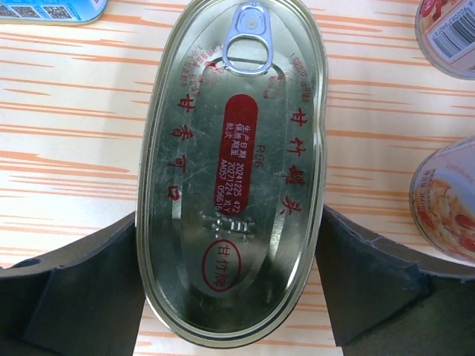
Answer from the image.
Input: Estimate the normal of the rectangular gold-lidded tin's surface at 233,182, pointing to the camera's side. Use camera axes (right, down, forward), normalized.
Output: [0.04, -0.09, -1.00]
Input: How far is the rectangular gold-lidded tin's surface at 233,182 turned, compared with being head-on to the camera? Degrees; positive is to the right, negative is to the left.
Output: 1
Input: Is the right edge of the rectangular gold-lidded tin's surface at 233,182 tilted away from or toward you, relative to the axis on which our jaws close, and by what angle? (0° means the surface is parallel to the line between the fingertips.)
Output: away from me by 2°
